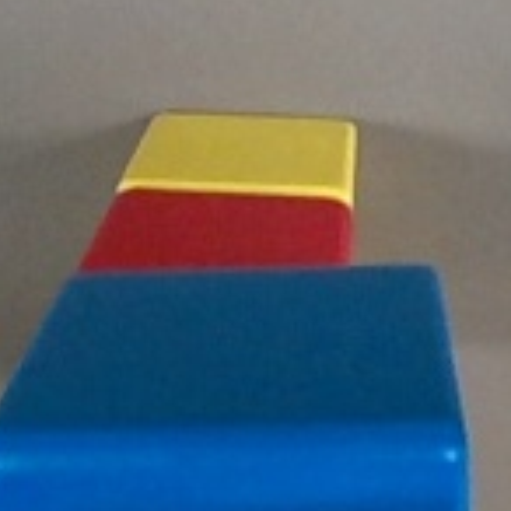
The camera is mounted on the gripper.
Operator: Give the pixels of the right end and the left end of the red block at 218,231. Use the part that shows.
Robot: 351,233 and 82,229
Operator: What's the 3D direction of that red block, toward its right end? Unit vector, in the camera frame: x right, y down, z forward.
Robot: (1.00, 0.02, -0.08)
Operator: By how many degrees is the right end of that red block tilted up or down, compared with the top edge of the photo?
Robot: 1 degree down.
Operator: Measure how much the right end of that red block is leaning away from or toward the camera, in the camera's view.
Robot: 6 degrees toward the camera.
